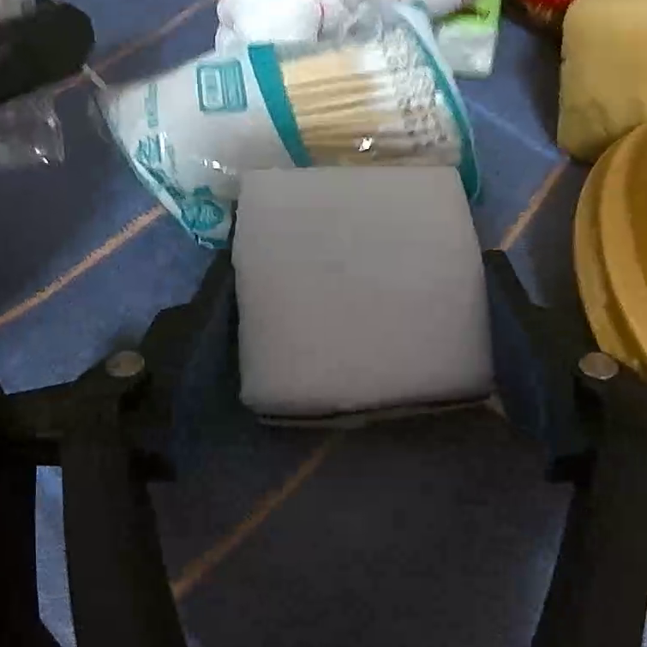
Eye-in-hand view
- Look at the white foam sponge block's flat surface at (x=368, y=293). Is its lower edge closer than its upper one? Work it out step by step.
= Normal (right, down, forward): (-0.06, -0.29, -0.95)
Result: yes
